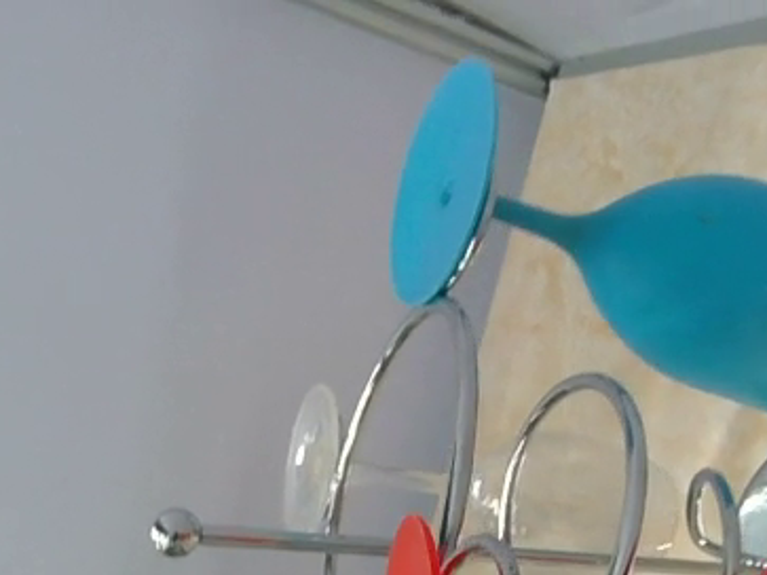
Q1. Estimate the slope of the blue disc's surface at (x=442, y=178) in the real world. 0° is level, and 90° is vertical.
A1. 1°

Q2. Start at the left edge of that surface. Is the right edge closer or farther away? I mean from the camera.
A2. Closer

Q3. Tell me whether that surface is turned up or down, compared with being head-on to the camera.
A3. Up

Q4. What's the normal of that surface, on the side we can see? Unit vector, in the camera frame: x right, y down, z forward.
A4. [-0.93, -0.20, -0.32]

